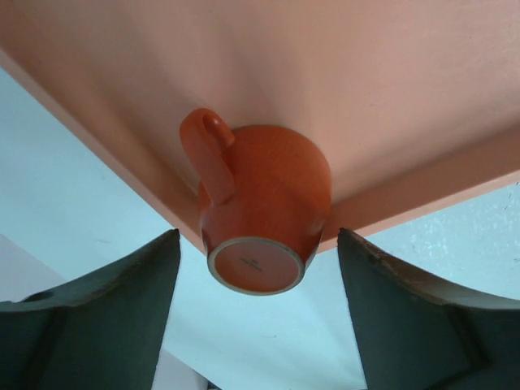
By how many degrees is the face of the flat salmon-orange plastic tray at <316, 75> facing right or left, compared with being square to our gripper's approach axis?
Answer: 6° left
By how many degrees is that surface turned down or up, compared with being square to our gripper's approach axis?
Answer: 11° up
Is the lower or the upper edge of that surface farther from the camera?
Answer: the lower edge
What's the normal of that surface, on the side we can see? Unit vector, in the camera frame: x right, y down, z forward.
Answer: x=-0.10, y=0.62, z=-0.77
